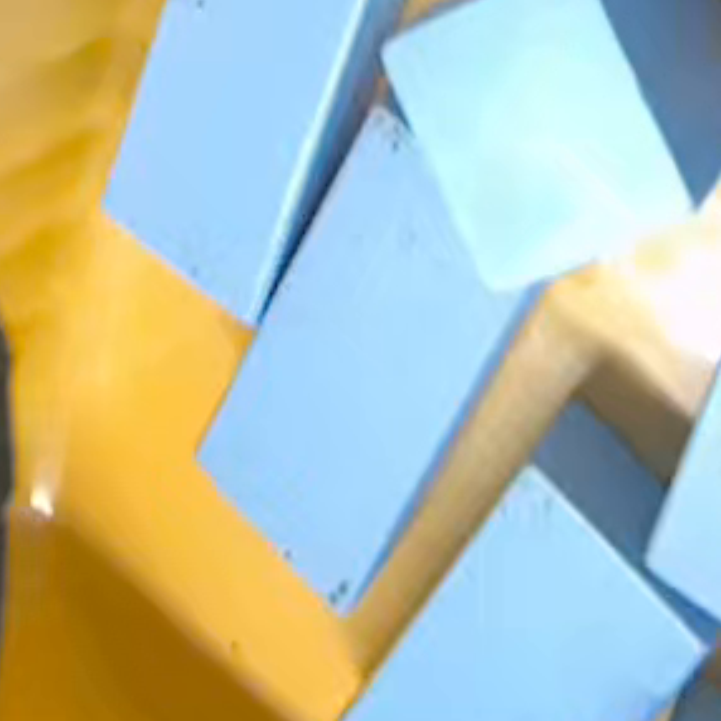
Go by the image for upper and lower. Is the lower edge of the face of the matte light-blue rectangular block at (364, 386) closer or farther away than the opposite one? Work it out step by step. Normal (right, down, forward): x=-0.49, y=0.43, z=-0.76
Result: Farther away
